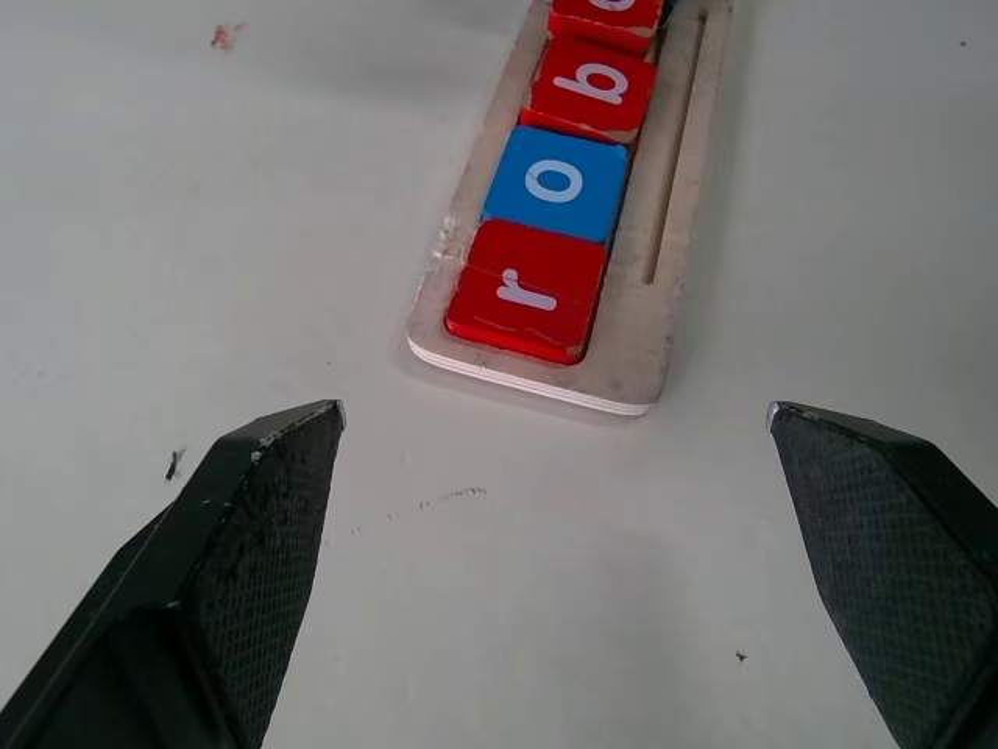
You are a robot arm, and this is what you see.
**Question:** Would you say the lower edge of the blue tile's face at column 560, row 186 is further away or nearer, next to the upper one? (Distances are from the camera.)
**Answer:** nearer

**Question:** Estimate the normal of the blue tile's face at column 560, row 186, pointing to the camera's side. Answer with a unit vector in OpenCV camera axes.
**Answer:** (0.03, -0.40, -0.92)

